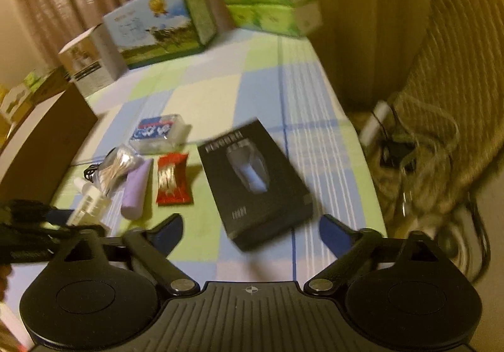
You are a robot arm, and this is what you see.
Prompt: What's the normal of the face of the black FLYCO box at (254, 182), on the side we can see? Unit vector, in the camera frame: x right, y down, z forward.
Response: (-0.24, -0.58, -0.78)

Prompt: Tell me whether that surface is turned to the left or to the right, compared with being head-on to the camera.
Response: to the left

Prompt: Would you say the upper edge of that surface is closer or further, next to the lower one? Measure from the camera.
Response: further

